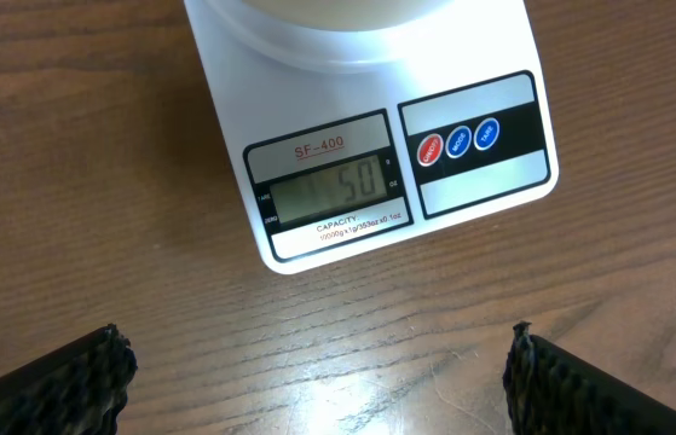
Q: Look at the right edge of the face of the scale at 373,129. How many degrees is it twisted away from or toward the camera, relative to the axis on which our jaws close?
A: 7 degrees away
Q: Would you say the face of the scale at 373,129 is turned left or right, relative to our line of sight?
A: right
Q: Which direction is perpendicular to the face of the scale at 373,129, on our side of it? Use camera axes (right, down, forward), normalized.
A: [0.16, 0.10, -0.98]
